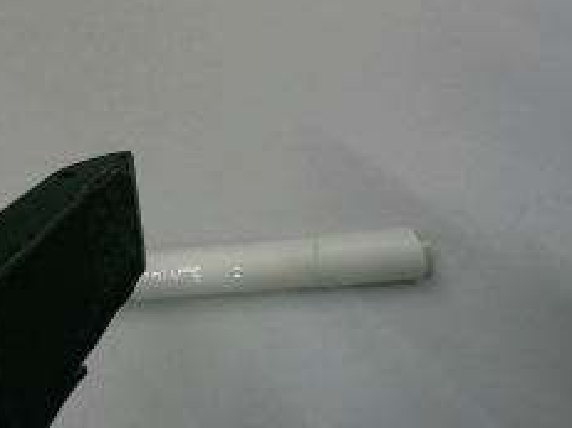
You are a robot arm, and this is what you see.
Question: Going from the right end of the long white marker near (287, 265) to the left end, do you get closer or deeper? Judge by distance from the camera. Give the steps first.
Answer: Ends: left (135, 276); right (430, 254)
Axis, right to left (right, down, forward): [-0.96, 0.08, 0.29]
Result: Deeper

